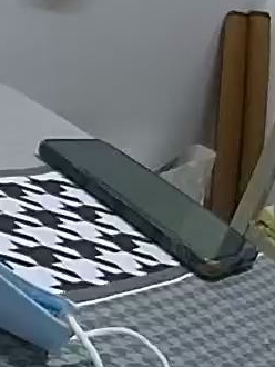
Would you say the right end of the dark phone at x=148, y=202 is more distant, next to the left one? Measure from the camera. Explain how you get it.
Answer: Ends: right x=246, y=273; left x=47, y=134
Axis, left to right (right, down, forward): x=0.75, y=0.49, z=-0.45
Result: no
